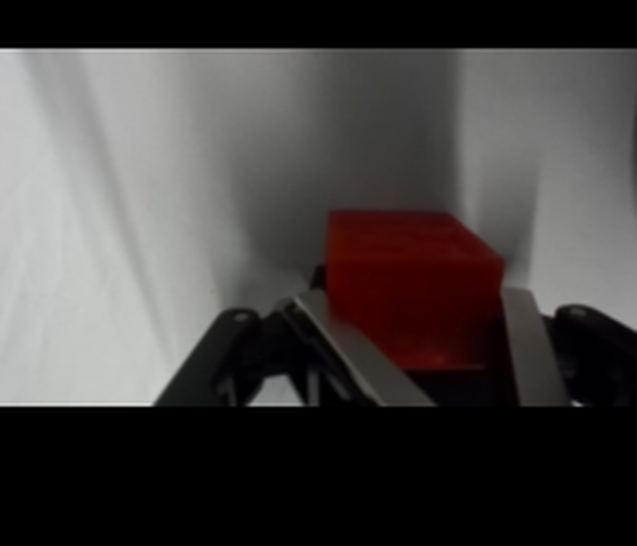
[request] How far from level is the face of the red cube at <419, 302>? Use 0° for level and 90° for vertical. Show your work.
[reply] Normal (right, down, forward): [-0.03, 0.35, -0.94]
Up: [-0.03, 0.42, -0.91]
Result: 4°
